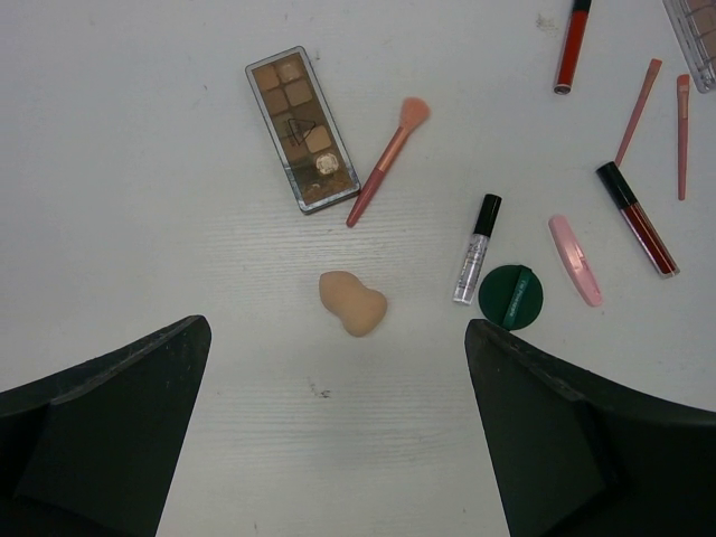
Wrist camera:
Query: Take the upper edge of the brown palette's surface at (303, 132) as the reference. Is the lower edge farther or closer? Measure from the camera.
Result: Closer.
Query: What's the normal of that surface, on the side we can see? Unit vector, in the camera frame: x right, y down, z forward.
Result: [0.00, -0.07, -1.00]
